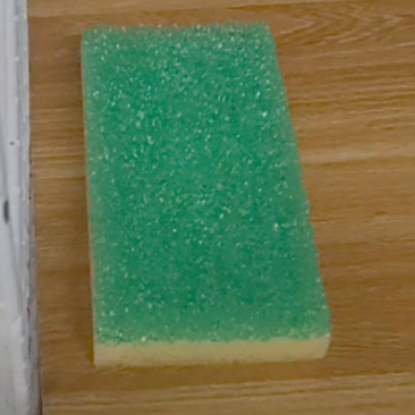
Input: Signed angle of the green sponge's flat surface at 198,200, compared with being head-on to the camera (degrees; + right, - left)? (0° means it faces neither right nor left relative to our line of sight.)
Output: 10
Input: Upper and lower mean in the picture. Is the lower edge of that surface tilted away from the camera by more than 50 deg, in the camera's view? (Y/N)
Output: N
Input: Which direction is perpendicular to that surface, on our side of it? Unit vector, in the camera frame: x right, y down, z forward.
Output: [0.15, -0.59, -0.79]
